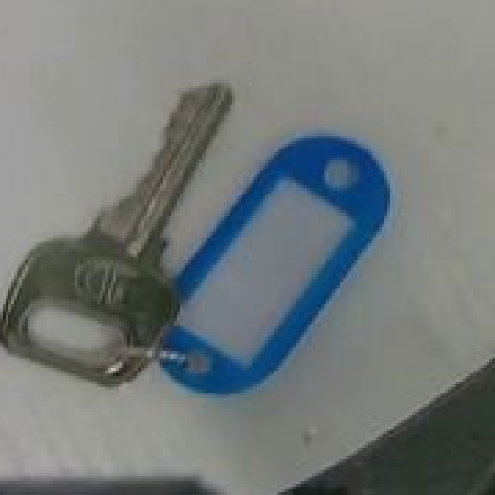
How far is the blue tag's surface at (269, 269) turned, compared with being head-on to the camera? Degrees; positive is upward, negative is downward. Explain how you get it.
Normal (right, down, forward): (-0.03, -0.14, -0.99)
Result: 7
